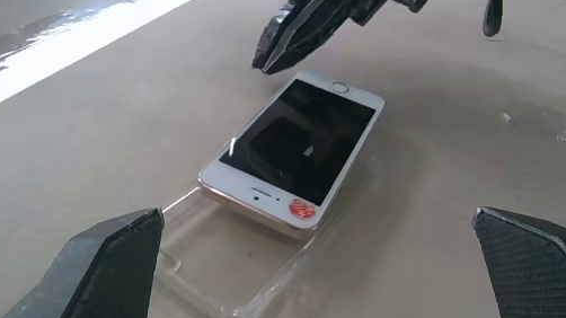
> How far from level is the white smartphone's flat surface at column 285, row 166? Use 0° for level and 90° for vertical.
5°
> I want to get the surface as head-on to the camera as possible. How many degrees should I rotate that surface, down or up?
turn it 45° down
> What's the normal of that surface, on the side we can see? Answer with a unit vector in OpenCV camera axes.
[0.10, -0.71, -0.70]
